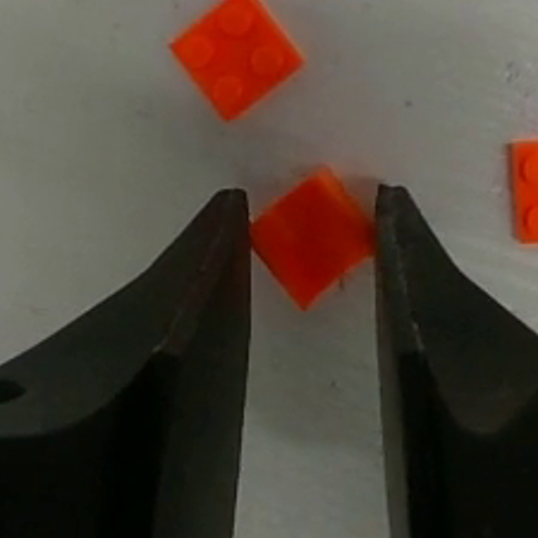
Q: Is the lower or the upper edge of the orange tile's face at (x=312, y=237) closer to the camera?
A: the upper edge
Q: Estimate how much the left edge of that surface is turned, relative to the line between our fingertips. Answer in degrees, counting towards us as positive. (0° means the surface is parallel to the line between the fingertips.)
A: -8
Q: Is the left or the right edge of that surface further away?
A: the left edge
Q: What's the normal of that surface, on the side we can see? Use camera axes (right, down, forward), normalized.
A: [-0.22, 0.27, -0.94]
